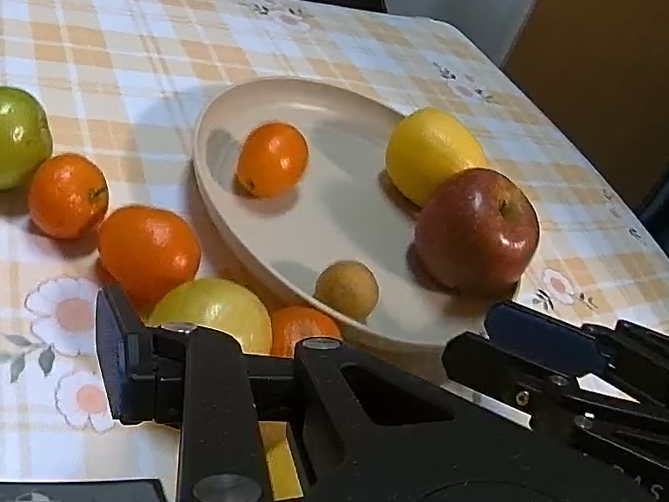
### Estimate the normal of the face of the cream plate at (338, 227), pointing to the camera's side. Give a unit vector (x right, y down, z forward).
x=0.44, y=-0.65, z=-0.62

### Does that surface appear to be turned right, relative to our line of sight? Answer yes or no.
yes

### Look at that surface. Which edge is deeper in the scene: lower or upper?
upper

